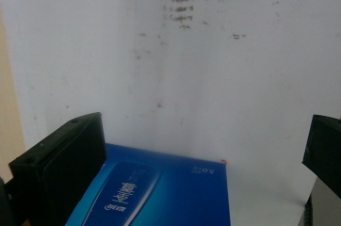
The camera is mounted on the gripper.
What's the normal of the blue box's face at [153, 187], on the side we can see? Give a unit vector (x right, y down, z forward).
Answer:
x=0.10, y=-0.93, z=-0.35
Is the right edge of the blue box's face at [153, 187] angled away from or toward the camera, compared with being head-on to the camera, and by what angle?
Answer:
away by 5°
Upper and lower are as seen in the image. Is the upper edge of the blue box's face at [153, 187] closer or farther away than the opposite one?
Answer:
farther away
